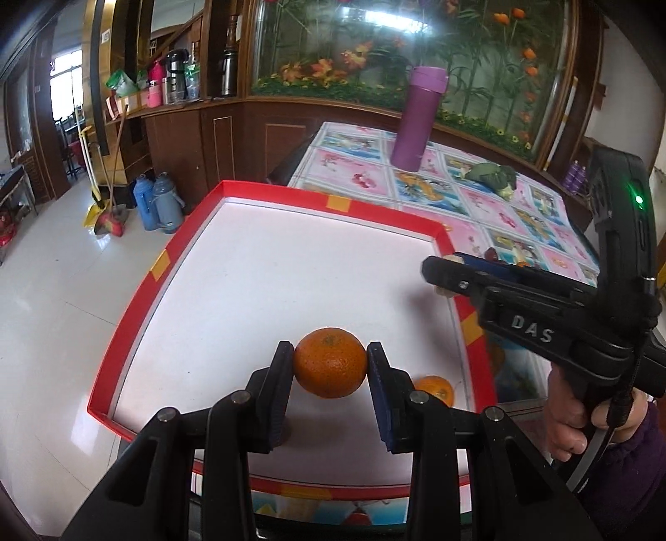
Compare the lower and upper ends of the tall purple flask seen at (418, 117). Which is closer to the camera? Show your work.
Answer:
Ends: upper (432, 65); lower (403, 169)
Axis, lower to upper (right, down, forward): x=0.13, y=-0.68, z=-0.72
Result: upper
